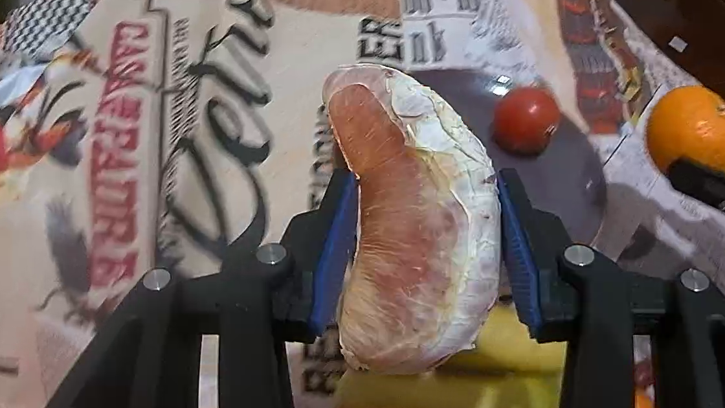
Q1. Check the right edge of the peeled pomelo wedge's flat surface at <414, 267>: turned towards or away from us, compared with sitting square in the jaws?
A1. towards us

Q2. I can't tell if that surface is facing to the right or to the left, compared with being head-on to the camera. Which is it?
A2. to the left

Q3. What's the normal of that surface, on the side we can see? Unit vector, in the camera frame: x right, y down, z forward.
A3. [-0.59, -0.12, -0.80]

